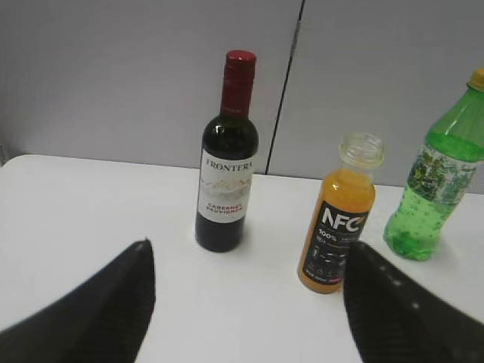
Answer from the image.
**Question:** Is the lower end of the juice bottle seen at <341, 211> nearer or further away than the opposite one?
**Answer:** further away

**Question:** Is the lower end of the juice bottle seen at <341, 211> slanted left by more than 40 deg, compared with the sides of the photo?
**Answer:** no

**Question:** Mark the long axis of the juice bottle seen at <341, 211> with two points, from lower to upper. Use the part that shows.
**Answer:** <314, 291> and <368, 133>

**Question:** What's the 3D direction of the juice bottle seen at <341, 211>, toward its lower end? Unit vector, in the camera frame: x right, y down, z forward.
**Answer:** x=-0.17, y=0.87, z=0.47

